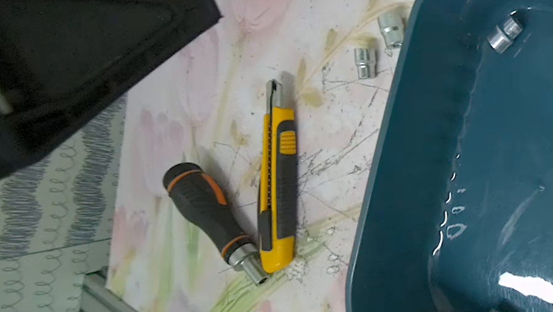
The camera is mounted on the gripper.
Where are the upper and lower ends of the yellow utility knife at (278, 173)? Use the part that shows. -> (282, 80) and (275, 272)
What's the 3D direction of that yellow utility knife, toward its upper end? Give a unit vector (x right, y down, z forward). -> (0.00, -1.00, -0.04)
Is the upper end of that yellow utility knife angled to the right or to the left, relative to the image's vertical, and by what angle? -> to the right by 2°
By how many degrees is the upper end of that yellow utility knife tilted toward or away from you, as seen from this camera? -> toward me by 4°
